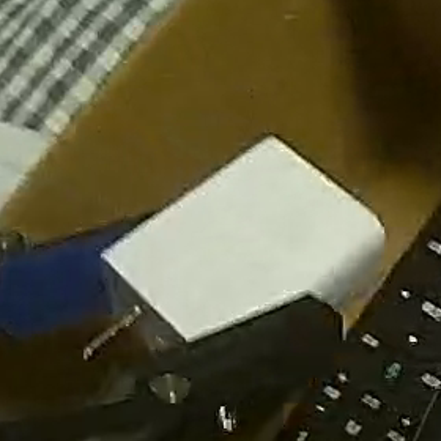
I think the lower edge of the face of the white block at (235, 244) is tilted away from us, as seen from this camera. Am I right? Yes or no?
No.
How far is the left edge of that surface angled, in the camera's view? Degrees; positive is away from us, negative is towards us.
4
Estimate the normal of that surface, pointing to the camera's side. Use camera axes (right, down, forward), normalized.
[-0.07, -0.62, -0.78]
